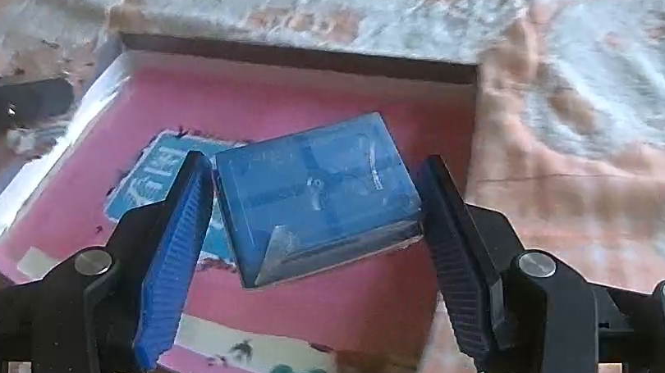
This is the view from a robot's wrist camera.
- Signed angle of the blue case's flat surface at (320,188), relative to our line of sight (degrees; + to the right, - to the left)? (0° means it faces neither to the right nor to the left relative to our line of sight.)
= 6
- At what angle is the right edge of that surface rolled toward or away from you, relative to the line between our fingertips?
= 5° away from me
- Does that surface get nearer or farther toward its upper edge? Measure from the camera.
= Farther
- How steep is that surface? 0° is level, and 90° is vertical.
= 18°
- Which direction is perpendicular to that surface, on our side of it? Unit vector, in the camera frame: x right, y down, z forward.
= x=0.12, y=-0.41, z=-0.90
